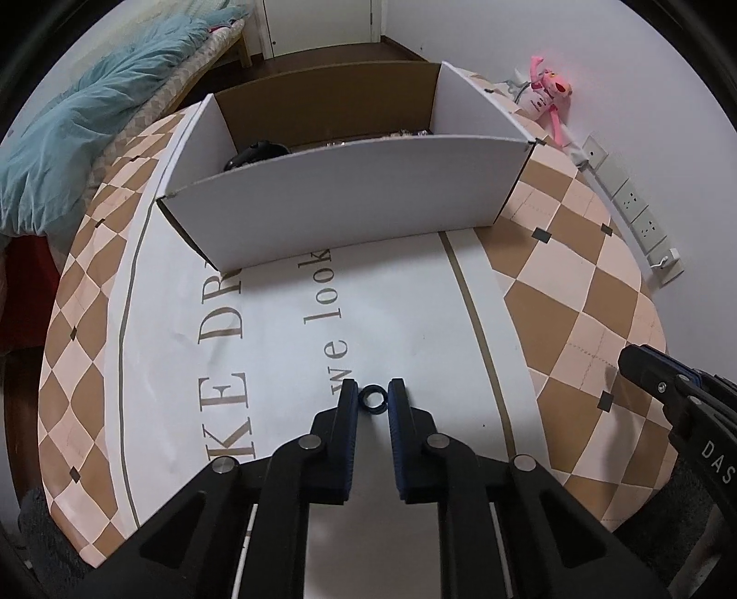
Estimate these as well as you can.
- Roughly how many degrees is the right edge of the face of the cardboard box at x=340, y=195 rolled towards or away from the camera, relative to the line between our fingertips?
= 12° away
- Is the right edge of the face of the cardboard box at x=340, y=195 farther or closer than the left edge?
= Farther
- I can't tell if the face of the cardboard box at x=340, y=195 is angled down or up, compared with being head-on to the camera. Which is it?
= Down
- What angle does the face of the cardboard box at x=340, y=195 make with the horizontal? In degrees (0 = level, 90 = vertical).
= 89°
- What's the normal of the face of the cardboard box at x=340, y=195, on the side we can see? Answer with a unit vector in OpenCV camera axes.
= (0.21, 0.90, -0.39)
